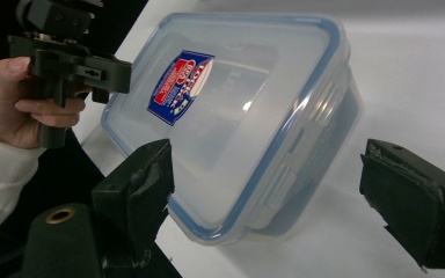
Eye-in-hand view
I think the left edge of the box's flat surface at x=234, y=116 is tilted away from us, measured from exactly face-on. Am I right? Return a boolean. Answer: True
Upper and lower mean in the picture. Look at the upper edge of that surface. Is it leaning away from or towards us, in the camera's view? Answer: Away
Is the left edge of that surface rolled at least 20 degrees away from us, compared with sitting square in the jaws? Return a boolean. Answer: True
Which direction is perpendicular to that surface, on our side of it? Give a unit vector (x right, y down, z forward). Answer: (-0.62, -0.36, -0.70)
